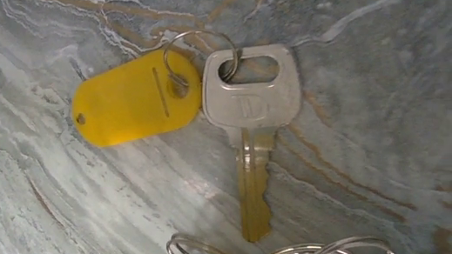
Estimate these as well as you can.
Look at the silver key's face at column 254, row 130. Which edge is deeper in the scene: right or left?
left

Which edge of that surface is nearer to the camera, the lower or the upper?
upper

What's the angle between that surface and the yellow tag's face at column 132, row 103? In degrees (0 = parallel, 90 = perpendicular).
2 degrees

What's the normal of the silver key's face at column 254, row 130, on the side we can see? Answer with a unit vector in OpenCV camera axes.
[-0.34, 0.18, -0.93]

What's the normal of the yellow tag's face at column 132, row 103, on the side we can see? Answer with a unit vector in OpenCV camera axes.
[-0.33, 0.21, -0.92]

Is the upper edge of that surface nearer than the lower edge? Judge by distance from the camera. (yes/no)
yes

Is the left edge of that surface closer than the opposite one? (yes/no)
no

